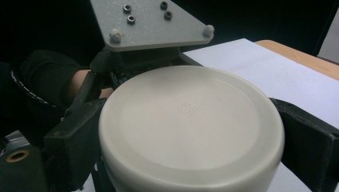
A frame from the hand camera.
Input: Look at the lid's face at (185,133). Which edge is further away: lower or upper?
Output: upper
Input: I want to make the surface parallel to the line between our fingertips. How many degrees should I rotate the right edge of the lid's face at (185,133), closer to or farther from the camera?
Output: turn it 1° farther from the camera
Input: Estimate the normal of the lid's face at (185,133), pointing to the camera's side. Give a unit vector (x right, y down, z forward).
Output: (-0.01, -0.76, -0.65)
